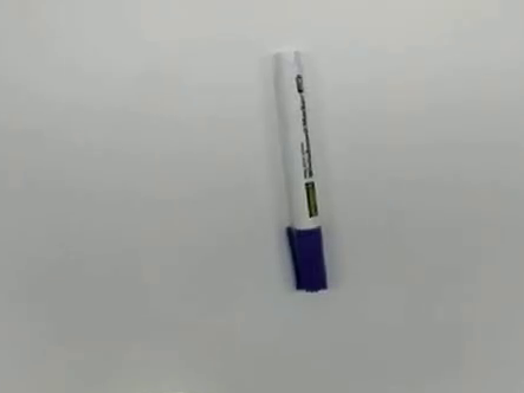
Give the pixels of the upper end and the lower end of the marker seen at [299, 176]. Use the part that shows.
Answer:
[287, 51] and [310, 292]
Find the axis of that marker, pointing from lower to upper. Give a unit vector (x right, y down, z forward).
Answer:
x=-0.09, y=-1.00, z=-0.02
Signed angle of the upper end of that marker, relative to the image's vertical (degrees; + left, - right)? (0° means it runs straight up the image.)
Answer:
6
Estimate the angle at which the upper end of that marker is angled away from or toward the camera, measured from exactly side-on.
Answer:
0°
